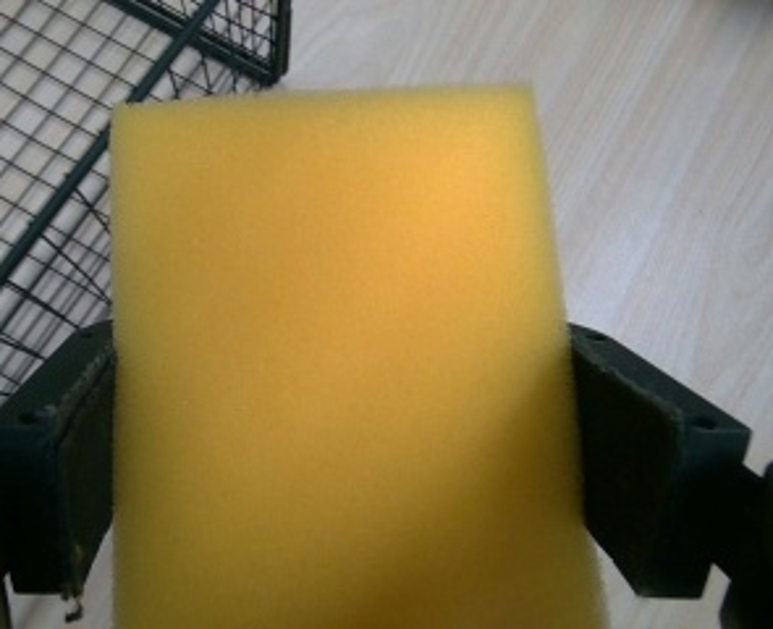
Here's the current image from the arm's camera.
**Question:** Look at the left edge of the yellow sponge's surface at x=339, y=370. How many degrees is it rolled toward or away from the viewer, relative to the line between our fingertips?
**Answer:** away from the viewer by 1 degree

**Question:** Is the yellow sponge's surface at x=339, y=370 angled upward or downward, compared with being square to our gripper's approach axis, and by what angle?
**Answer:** upward by 25 degrees

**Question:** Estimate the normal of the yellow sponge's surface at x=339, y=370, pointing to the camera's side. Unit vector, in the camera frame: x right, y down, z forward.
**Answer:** [0.17, -0.12, -0.98]

